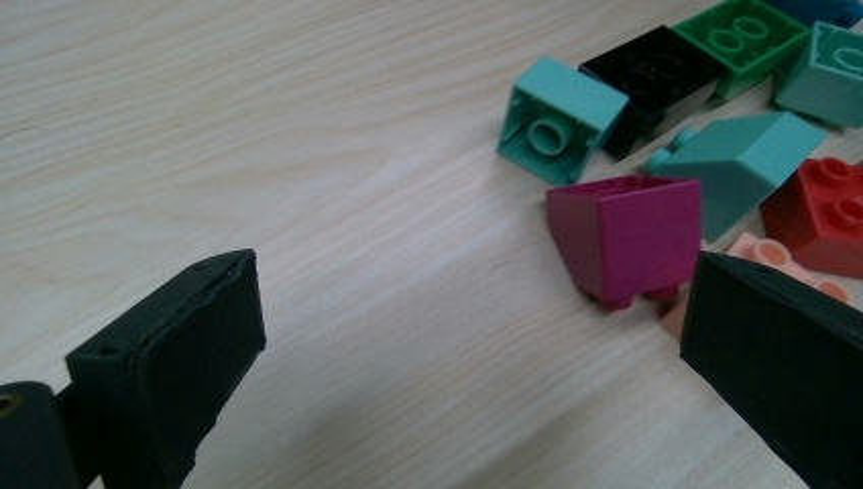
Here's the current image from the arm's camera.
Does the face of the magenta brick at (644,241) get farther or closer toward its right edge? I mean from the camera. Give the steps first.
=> Normal (right, down, forward): (0.18, 0.20, -0.96)
Result: farther
